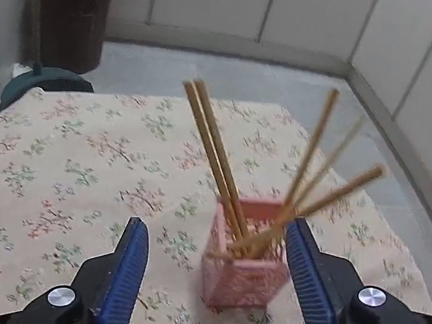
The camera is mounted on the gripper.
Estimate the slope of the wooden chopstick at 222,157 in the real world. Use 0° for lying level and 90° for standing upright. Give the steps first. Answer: Ends: lower 245,236; upper 198,79
Axis, upper to lower (right, down, forward): [0.28, 0.90, 0.33]
Up: [0.22, -0.69, -0.69]
Result: 52 deg.
